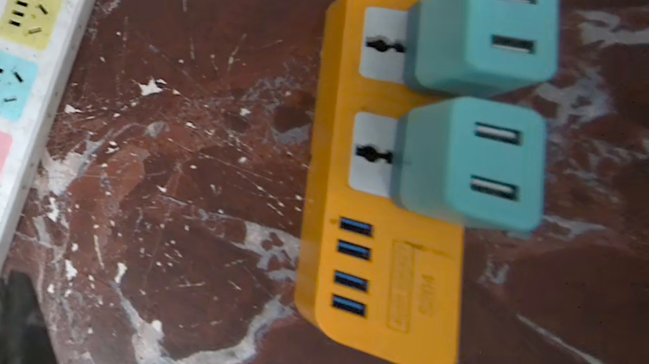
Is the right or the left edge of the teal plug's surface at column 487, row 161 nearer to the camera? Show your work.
Normal (right, down, forward): x=0.25, y=-0.04, z=-0.97
Result: left

